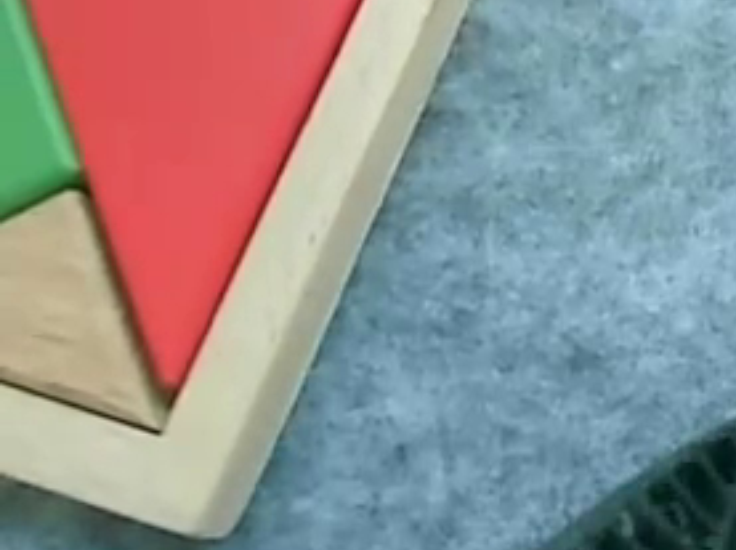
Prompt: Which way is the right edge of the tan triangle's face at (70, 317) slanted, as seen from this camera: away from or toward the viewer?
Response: toward

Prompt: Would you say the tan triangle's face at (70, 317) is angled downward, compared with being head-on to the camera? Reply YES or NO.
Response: NO

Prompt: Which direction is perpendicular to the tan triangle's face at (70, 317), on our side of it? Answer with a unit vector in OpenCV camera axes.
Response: (-0.42, -0.20, -0.88)

